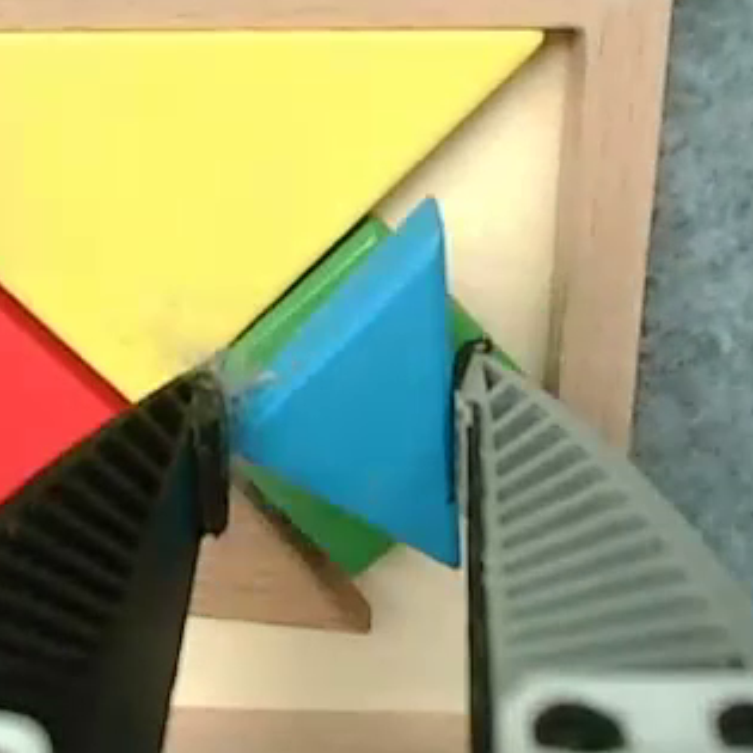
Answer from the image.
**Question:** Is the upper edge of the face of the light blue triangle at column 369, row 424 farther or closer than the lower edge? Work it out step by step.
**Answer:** Normal (right, down, forward): (0.08, 0.38, -0.92)
Result: Closer

